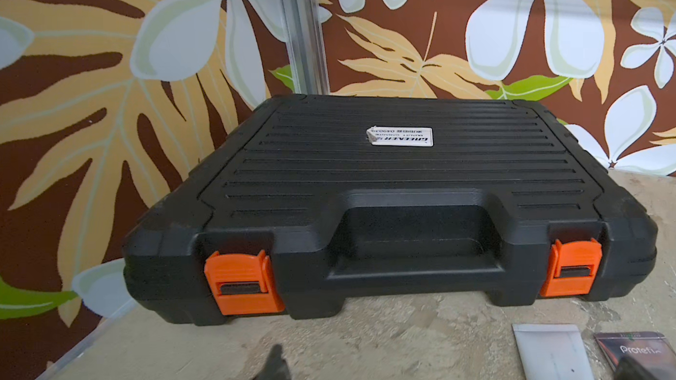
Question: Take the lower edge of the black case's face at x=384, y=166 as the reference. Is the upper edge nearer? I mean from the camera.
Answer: no

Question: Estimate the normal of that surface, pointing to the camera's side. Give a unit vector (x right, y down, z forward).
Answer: (-0.13, -0.84, -0.53)

